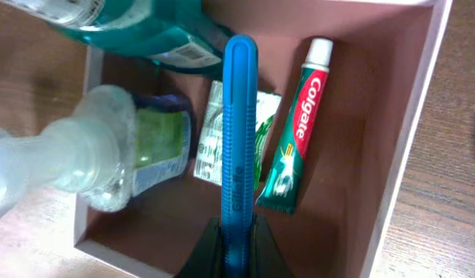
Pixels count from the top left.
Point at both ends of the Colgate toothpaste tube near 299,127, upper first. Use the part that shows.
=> 324,38 and 274,210
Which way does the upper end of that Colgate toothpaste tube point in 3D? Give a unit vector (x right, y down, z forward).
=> x=0.25, y=-0.96, z=-0.12
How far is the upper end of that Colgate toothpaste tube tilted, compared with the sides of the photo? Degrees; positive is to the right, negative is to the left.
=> 16
